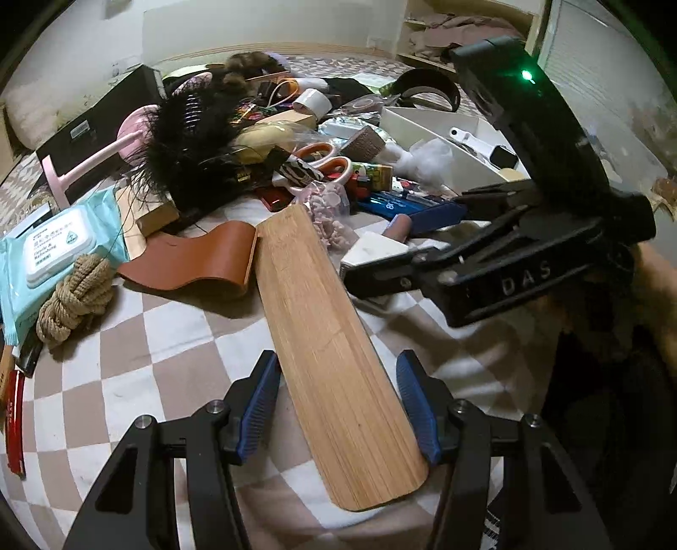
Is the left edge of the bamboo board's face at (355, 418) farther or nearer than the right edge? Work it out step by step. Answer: Normal (right, down, forward): [-0.31, -0.52, -0.79]
Result: farther
